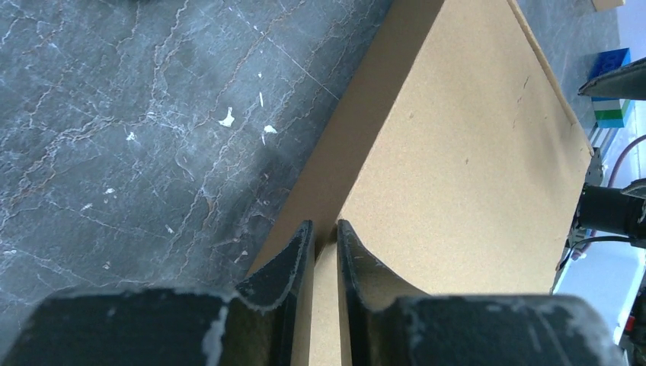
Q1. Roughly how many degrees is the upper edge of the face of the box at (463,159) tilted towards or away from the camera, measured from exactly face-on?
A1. towards by 3°

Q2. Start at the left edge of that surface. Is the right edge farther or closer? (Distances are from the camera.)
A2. farther

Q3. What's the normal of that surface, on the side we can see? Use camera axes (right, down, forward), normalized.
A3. [0.55, 0.08, -0.83]

